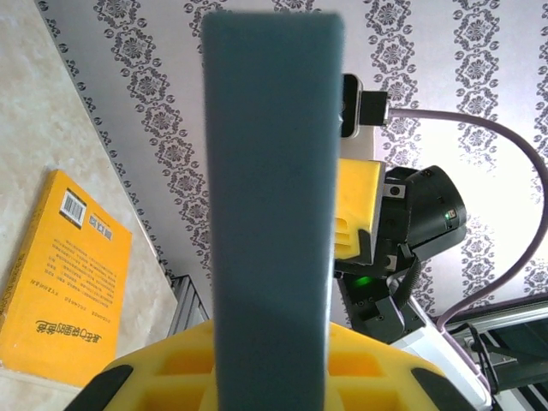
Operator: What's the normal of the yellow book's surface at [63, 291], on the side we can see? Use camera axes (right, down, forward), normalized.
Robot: x=0.96, y=-0.27, z=-0.10
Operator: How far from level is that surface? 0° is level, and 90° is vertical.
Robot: 5°
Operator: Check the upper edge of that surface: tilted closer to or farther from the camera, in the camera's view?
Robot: farther
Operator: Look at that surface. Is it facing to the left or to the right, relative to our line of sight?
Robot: right
